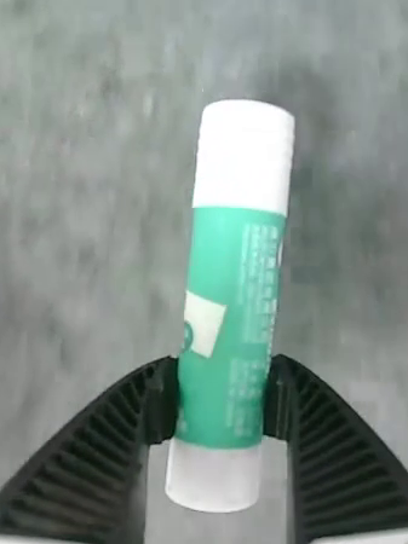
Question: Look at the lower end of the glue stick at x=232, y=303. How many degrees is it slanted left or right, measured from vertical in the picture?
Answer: Left by 6°

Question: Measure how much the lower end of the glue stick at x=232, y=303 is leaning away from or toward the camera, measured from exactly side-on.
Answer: Away by 3°

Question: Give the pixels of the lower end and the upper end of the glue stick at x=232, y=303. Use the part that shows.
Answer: x=210, y=511 and x=253, y=101

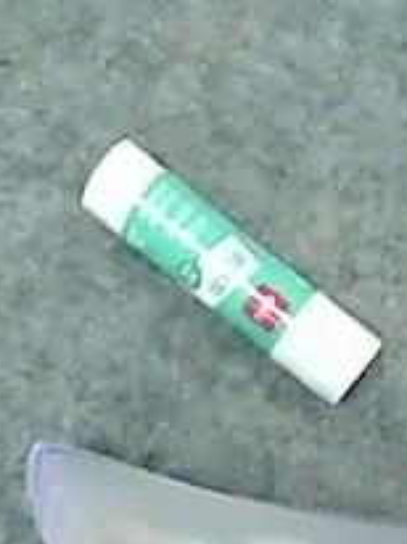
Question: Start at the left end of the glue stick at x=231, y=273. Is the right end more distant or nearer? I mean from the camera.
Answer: Nearer

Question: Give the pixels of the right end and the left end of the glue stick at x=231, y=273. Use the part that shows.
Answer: x=361, y=374 and x=95, y=166

